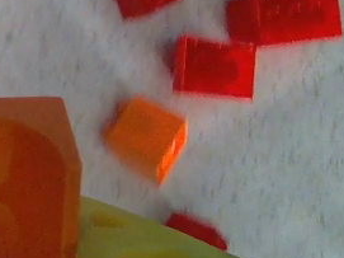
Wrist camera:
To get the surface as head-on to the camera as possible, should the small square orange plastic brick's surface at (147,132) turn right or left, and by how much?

Turn it right by 4°

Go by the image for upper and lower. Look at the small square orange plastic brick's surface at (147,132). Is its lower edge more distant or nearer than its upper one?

Nearer

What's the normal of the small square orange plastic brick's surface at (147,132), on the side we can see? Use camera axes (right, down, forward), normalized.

(-0.04, -0.35, -0.93)

